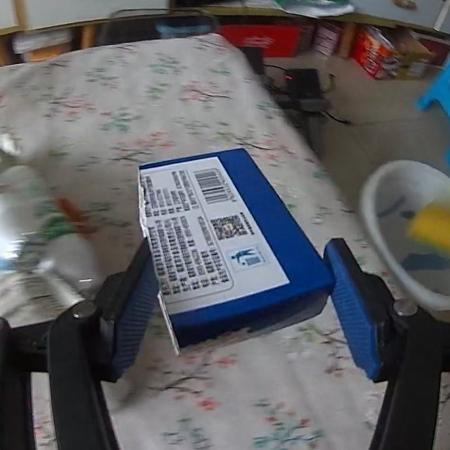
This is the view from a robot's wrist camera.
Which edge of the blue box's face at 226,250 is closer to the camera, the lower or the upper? Lower
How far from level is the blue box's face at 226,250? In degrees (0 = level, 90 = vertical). 15 degrees
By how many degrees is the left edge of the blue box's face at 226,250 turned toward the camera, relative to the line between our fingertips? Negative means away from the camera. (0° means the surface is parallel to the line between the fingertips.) 0
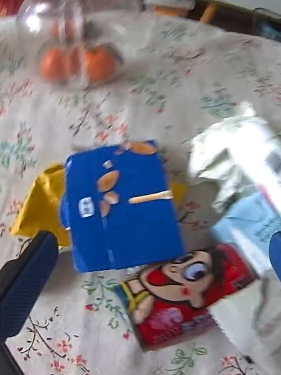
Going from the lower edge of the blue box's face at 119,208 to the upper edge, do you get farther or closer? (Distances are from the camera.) Farther
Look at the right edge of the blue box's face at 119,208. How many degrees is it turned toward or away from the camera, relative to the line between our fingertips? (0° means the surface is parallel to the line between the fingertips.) 6 degrees away
